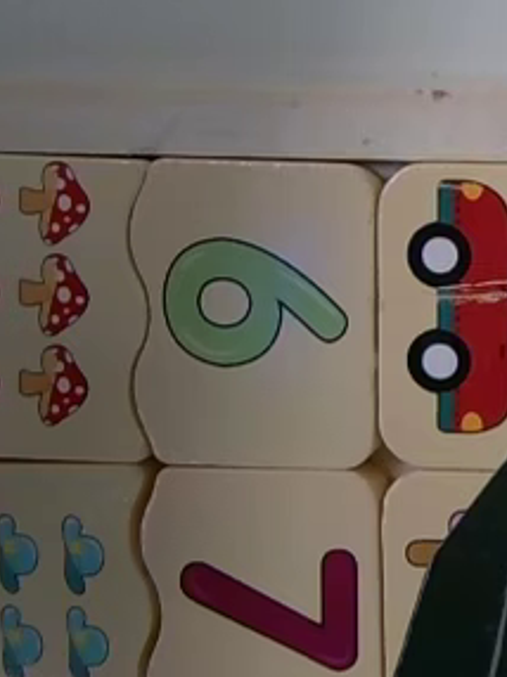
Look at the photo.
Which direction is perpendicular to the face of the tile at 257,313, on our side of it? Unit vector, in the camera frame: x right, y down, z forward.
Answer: (-0.40, 0.12, -0.91)
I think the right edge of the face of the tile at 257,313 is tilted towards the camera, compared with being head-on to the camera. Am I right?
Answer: yes
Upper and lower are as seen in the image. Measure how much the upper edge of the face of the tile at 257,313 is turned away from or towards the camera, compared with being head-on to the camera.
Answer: towards by 6°
